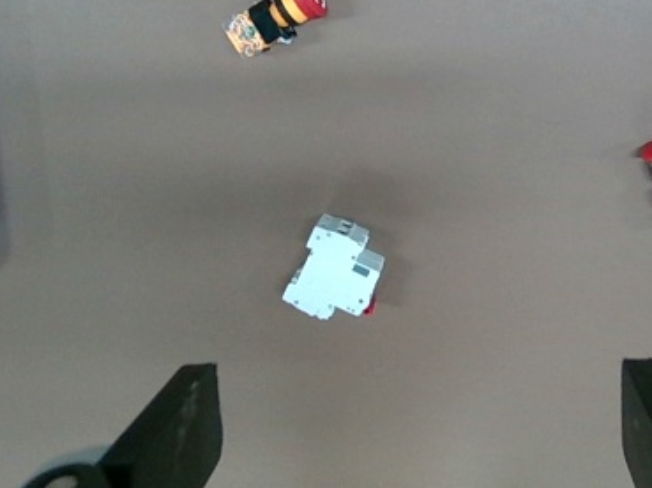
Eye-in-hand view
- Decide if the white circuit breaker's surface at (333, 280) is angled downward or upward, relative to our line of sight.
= Downward
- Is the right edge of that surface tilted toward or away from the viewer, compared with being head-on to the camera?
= Toward the viewer
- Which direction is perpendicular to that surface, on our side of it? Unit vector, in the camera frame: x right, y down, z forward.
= [-0.16, 0.33, -0.93]
